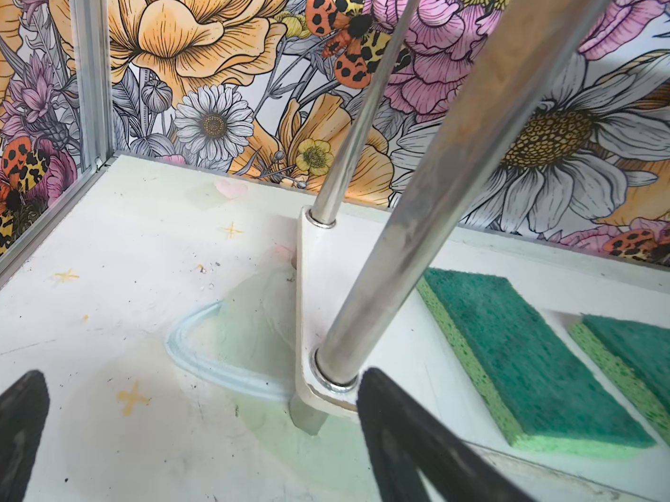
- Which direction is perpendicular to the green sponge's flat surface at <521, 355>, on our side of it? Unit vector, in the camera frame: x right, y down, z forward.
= x=0.31, y=-0.75, z=-0.58
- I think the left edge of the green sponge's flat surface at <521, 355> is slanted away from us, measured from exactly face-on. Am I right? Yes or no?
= No
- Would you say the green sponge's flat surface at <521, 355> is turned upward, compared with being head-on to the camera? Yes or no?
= Yes
